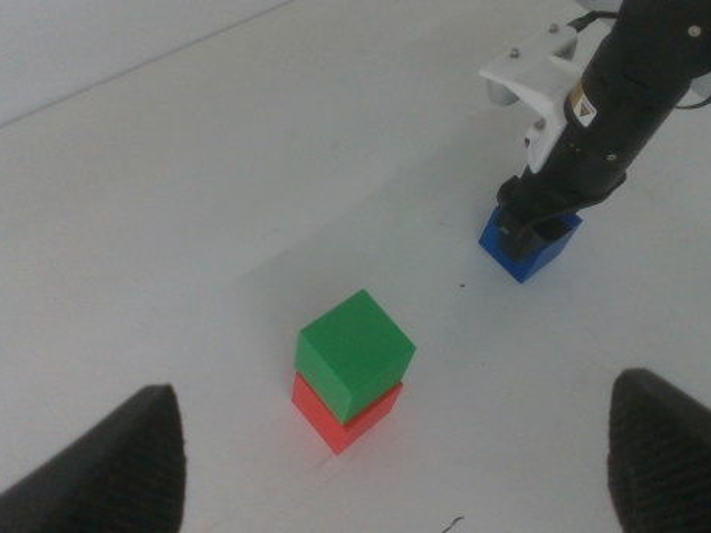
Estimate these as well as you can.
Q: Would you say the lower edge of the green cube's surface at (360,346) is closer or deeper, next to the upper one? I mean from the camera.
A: closer
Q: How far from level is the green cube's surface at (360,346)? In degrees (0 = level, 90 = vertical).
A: 10°
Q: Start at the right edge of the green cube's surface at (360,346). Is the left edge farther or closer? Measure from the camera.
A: closer
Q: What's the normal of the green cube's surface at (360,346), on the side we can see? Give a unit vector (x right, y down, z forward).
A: (0.14, -0.44, -0.89)
